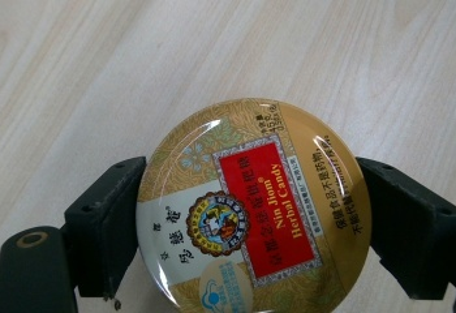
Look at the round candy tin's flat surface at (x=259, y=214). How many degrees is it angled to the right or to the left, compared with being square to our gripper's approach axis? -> 2° right.
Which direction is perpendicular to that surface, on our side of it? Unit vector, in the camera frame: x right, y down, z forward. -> [0.04, -0.10, -0.99]
